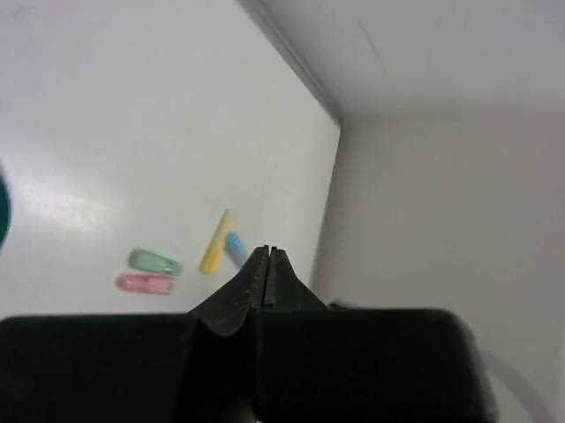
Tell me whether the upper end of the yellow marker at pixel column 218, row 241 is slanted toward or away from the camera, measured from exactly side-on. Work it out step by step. Ends: upper column 231, row 210; lower column 205, row 274
Axis, lower to upper (right, down, forward): (0.30, -0.86, 0.41)
Result: away from the camera
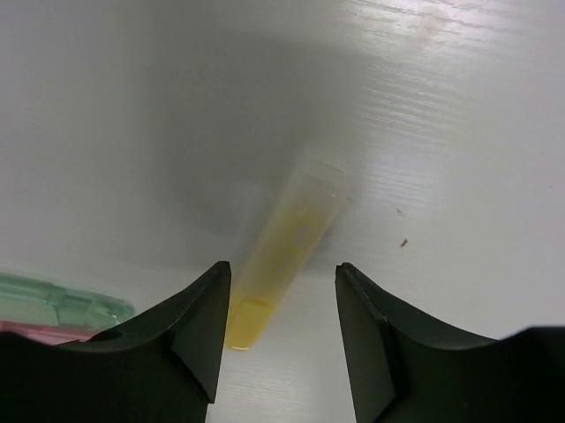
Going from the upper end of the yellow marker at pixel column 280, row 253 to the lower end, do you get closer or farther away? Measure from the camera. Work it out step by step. Ends: lower column 229, row 347; upper column 329, row 164
Axis, upper to lower (right, down, forward): (-0.42, 0.81, 0.42)
Result: farther away
